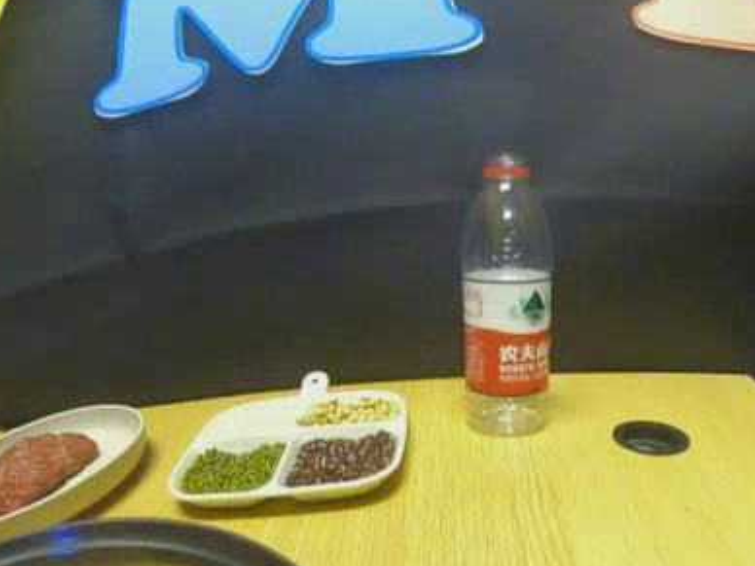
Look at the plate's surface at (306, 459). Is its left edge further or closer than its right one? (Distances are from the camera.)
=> further
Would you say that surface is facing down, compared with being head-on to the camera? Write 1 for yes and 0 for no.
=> 0
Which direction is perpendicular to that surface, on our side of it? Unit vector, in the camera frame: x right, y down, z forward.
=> [-0.12, -0.97, -0.22]
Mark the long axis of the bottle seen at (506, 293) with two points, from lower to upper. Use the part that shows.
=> (503, 434) and (506, 154)
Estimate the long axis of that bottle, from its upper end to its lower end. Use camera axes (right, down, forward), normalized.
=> [0.04, 1.00, -0.01]
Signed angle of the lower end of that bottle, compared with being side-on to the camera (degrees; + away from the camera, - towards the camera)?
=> 1
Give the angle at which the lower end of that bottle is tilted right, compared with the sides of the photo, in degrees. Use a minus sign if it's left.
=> 0
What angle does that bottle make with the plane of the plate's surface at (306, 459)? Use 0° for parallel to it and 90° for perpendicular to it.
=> 76 degrees
